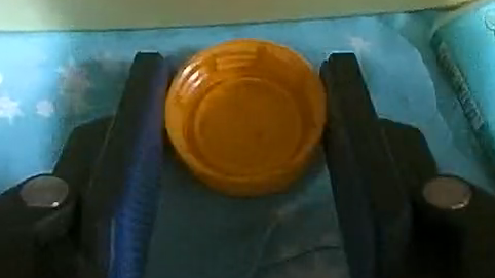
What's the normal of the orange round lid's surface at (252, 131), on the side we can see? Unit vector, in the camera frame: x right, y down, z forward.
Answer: [-0.03, -0.15, -0.99]
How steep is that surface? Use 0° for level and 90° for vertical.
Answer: 11 deg
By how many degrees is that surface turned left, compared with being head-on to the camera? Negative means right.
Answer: 1
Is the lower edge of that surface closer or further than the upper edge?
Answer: closer
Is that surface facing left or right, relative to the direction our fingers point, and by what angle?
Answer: 4 deg left
